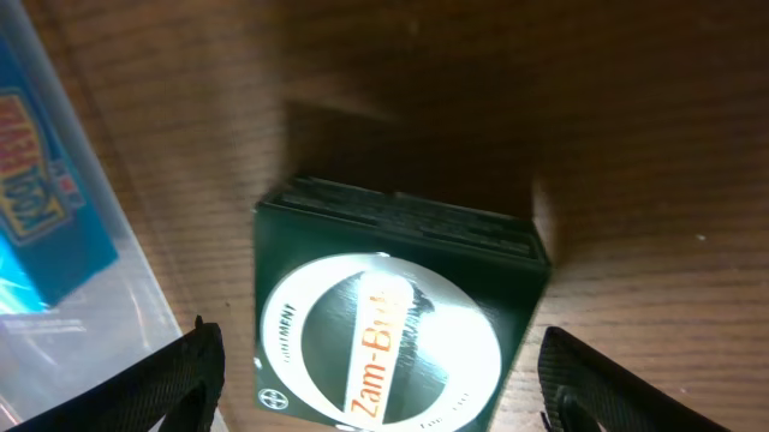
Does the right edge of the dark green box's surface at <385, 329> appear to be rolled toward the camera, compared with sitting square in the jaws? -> Yes.
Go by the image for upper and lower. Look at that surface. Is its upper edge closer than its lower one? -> Yes.
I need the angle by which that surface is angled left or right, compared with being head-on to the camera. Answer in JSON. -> {"direction": "left", "degrees": 13}
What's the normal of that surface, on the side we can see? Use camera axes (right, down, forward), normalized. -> (-0.17, 0.40, -0.90)
